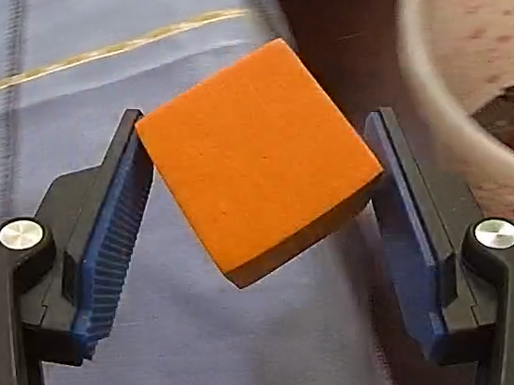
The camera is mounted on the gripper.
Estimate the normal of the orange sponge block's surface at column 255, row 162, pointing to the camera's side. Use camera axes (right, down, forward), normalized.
x=-0.11, y=-0.31, z=-0.94

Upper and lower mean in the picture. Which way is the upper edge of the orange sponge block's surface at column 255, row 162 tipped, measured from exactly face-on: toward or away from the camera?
Away from the camera

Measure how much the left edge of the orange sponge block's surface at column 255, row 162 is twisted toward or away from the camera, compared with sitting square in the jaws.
7 degrees away from the camera

